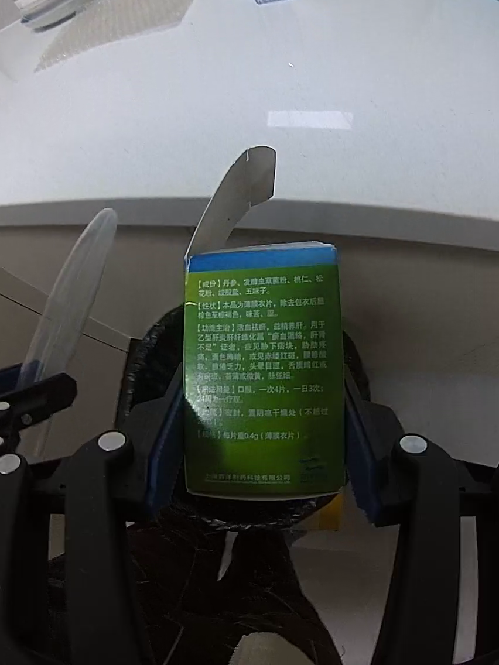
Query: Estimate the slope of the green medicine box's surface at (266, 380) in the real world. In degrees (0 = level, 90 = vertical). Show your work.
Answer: Normal (right, down, forward): [-0.16, -0.12, -0.98]
Up: [-0.19, -0.23, -0.95]
Result: 7 deg
